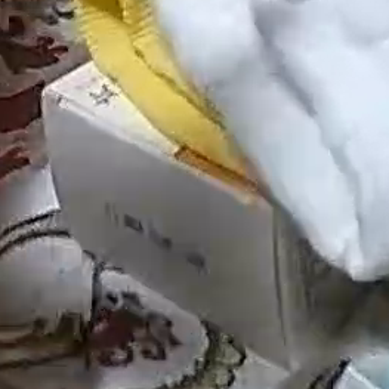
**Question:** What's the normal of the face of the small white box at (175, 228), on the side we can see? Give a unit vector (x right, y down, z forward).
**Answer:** [-0.72, 0.41, -0.56]

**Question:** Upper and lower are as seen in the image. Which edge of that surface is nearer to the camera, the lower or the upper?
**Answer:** Upper.

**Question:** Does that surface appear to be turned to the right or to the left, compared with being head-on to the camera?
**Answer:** Left.

